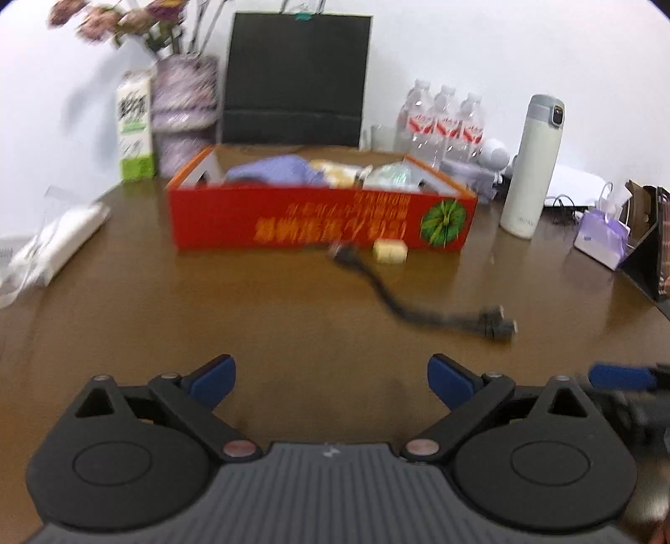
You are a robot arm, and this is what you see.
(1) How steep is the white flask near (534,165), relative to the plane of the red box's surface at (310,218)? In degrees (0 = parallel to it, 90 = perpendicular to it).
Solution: 4°
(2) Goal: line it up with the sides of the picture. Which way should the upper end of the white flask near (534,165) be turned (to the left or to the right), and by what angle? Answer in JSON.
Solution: {"turn": "left", "degrees": 14}
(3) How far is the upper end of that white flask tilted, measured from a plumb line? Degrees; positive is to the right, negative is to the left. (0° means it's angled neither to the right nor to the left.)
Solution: -1
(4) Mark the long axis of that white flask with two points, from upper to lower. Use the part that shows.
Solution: (547,95) and (514,235)
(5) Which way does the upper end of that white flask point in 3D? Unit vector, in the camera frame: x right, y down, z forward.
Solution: x=0.09, y=-0.85, z=-0.52
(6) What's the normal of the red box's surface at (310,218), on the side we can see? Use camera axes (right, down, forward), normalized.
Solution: x=0.16, y=0.58, z=-0.80
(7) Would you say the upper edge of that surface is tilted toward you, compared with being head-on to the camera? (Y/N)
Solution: Y
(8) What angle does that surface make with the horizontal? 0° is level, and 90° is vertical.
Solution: 87°
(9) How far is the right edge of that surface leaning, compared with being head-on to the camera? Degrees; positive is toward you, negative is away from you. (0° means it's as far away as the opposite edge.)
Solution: -6
